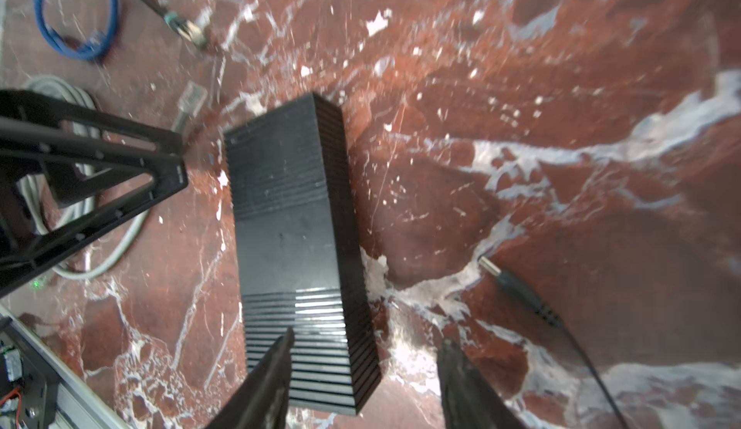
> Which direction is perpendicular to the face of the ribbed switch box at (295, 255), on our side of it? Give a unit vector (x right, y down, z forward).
x=-0.41, y=0.01, z=-0.91
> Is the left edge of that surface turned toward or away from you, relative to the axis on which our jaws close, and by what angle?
26° away from me
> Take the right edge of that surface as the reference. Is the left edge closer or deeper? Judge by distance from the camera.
Deeper
